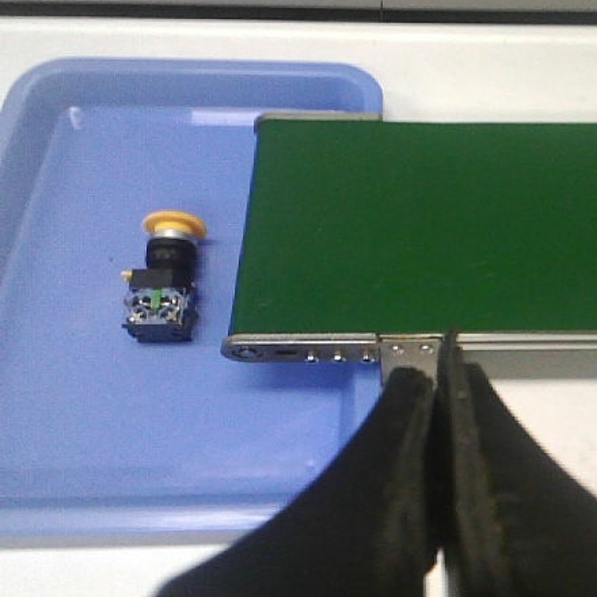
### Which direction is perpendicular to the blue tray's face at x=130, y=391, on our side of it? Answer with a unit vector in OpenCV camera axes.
(-0.13, -0.46, -0.88)

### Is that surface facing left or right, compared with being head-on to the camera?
Left.

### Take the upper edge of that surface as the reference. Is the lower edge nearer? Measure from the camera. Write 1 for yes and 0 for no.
1

